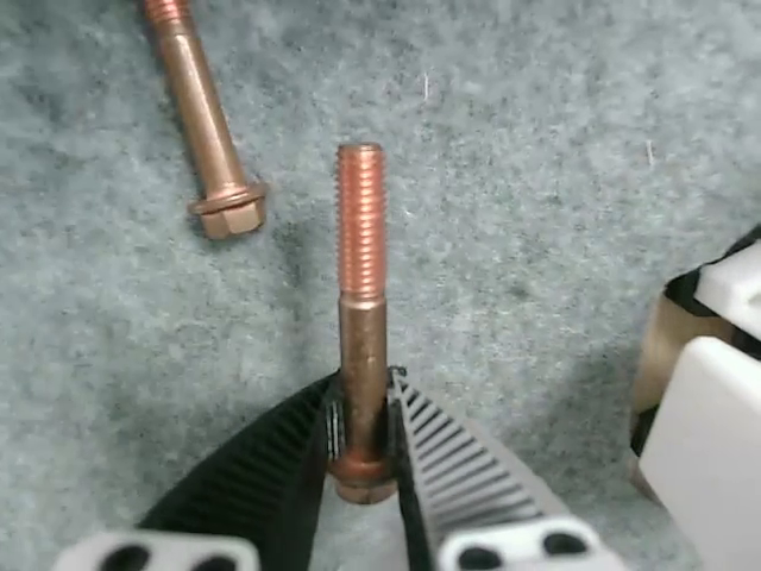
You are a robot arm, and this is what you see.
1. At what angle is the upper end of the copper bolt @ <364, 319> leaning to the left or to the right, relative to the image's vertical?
1 degree to the left
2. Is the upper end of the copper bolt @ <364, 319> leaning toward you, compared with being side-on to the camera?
Yep
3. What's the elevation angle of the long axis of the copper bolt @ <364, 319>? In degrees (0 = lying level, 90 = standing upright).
7 degrees
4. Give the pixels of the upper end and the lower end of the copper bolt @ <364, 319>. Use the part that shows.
<361, 143> and <367, 502>
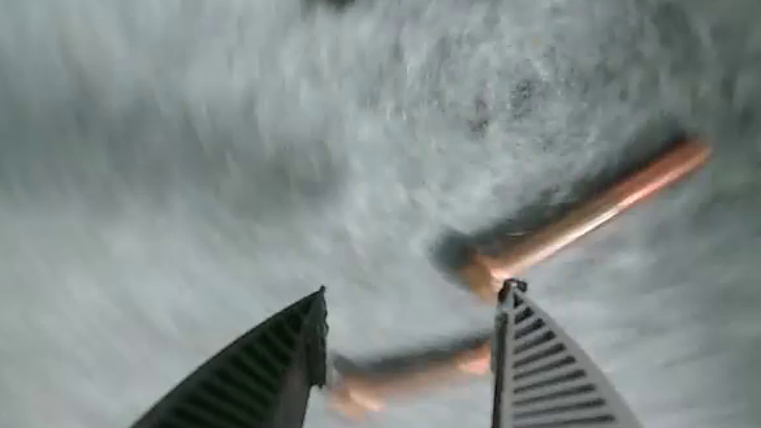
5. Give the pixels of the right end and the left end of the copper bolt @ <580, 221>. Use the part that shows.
<708, 146> and <469, 287>
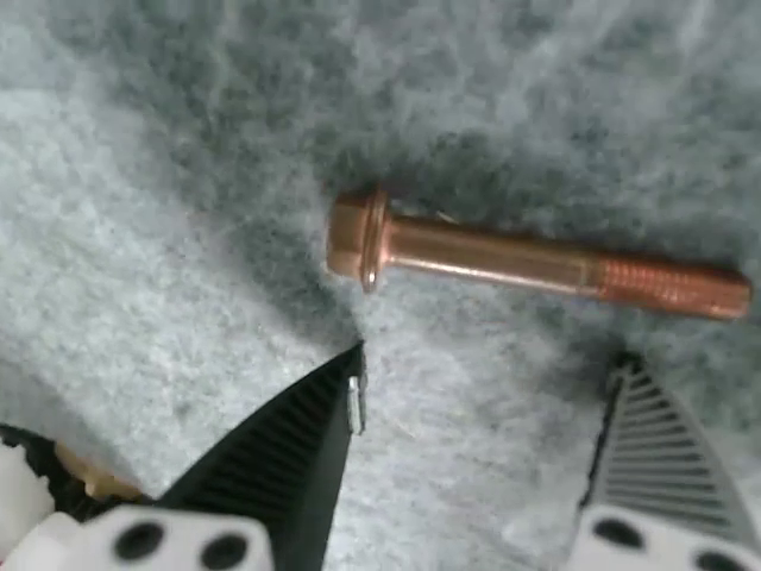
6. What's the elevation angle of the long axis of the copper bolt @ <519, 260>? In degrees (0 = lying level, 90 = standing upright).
4 degrees
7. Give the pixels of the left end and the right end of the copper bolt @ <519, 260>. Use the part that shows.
<327, 227> and <750, 301>
